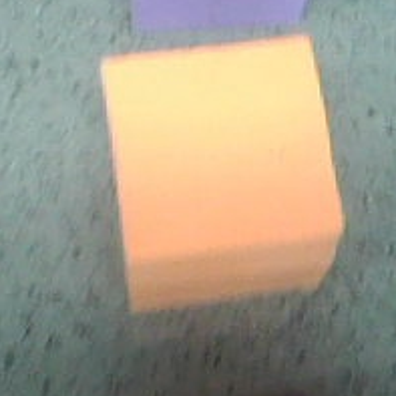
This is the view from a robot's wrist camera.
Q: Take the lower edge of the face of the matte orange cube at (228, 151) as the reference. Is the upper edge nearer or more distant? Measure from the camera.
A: More distant.
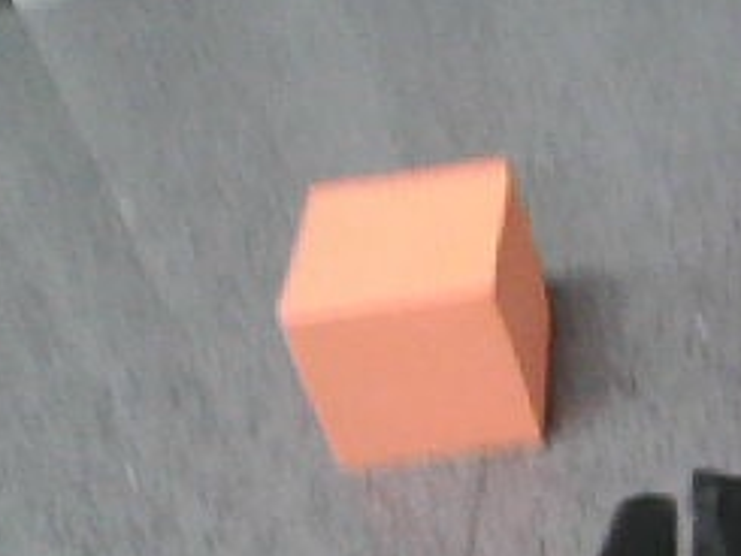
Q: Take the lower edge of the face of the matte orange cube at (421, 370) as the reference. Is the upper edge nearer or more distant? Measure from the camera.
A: Nearer.
